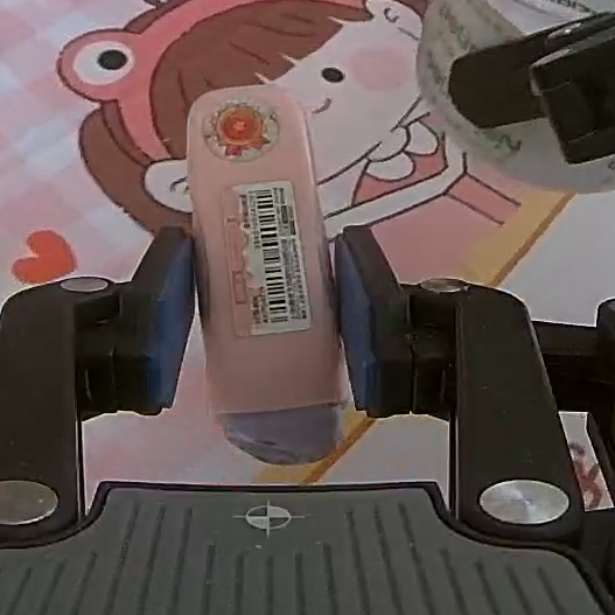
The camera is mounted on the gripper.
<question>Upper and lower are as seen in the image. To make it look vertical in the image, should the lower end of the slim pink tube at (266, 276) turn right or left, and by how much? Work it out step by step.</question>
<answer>Ends: lower (298, 465); upper (234, 86)
Result: turn it 10 deg left</answer>
